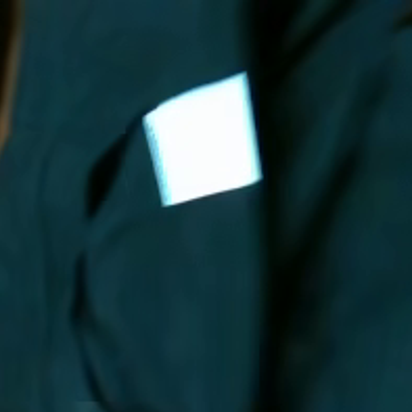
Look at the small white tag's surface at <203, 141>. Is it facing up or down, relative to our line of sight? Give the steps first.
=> Normal (right, down, forward): x=-0.62, y=-0.24, z=-0.75
Result: up
